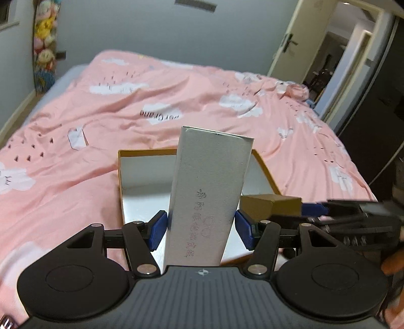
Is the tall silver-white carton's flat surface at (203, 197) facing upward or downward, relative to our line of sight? Down.
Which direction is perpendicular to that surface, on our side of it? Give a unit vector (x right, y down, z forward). [0.02, 0.22, -0.97]
